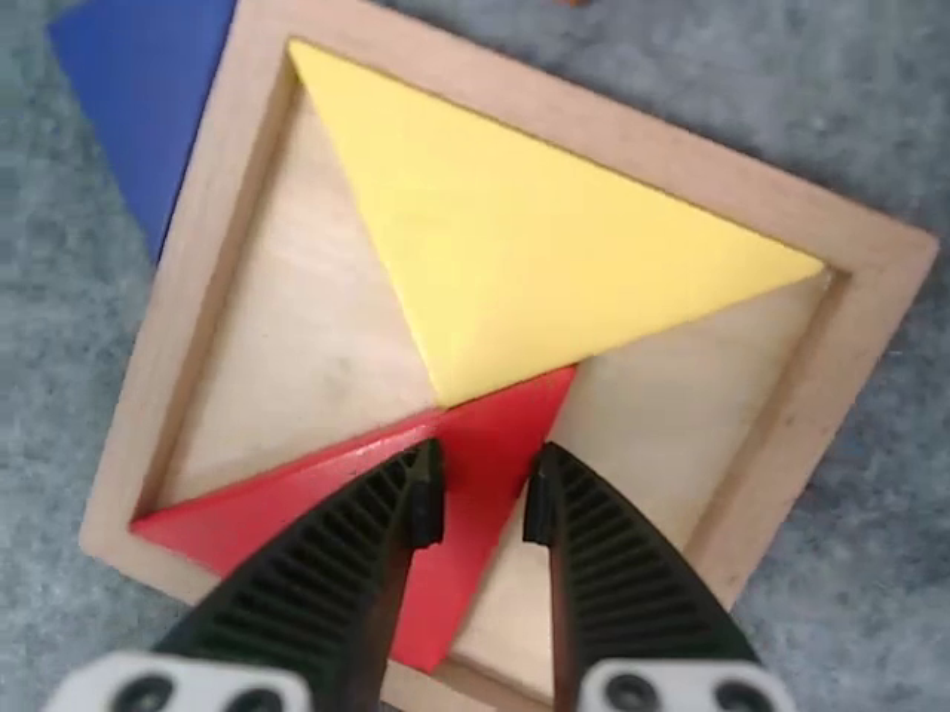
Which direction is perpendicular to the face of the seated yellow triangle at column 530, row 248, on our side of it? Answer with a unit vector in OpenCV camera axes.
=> x=-0.18, y=0.20, z=-0.96
